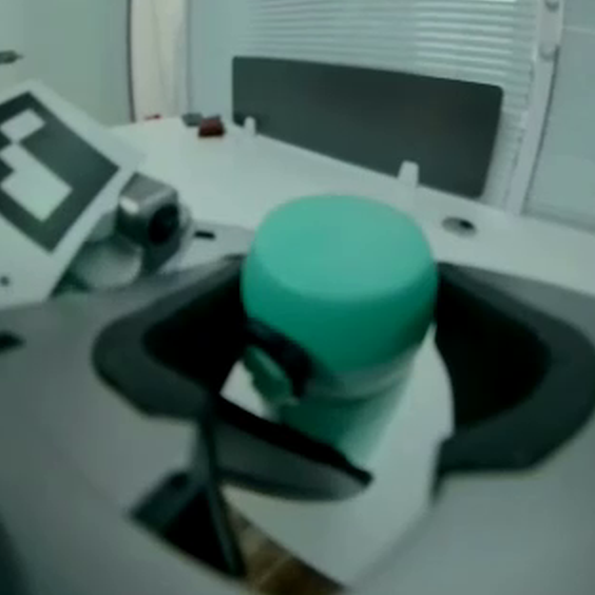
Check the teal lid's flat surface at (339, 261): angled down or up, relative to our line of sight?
Up.
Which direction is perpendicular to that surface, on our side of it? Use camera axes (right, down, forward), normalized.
x=-0.03, y=-0.53, z=-0.85
